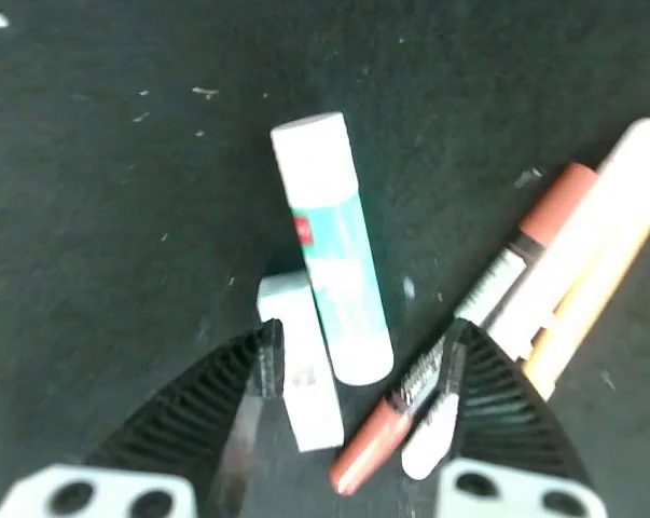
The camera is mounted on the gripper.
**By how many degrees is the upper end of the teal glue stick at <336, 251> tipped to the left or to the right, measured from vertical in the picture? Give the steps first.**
Ends: upper <303, 118>; lower <369, 383>
Result: Left by 14°.

